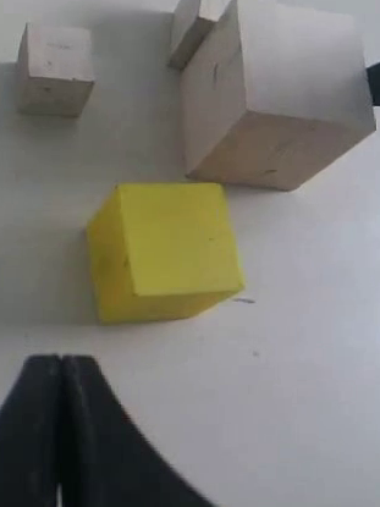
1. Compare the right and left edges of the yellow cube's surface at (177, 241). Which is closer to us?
Left
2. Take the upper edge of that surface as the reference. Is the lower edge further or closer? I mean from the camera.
Closer
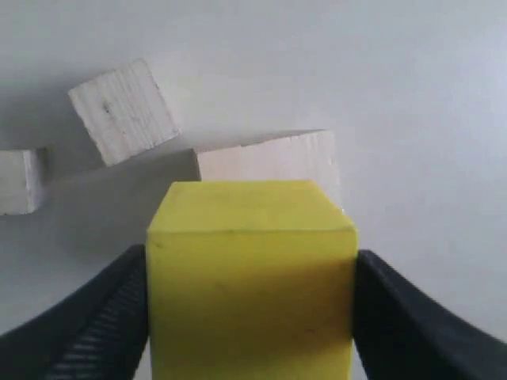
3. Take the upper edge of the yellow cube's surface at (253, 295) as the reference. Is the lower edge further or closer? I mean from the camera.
Further
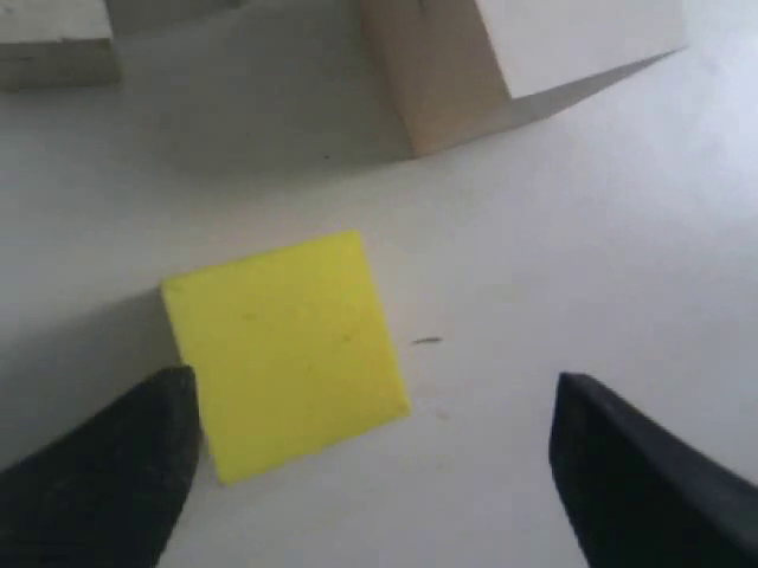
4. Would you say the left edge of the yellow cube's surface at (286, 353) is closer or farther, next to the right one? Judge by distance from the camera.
Closer
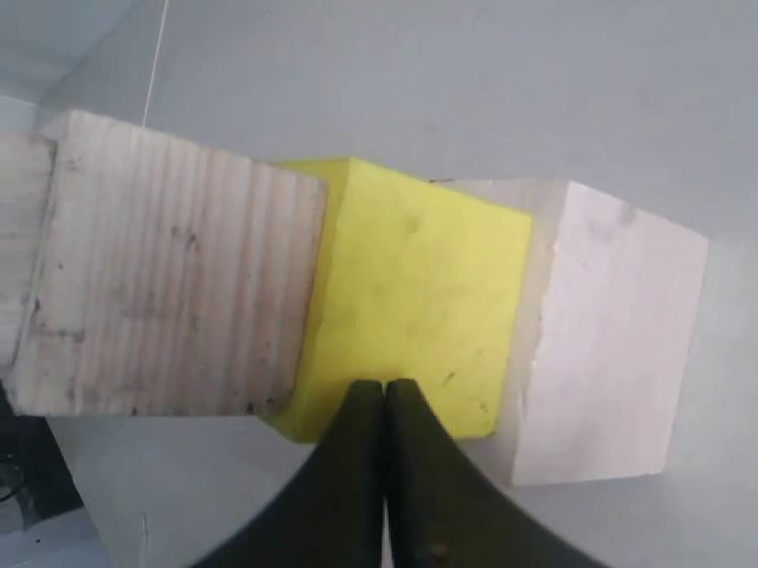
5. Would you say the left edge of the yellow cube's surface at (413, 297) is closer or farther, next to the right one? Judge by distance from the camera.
Closer
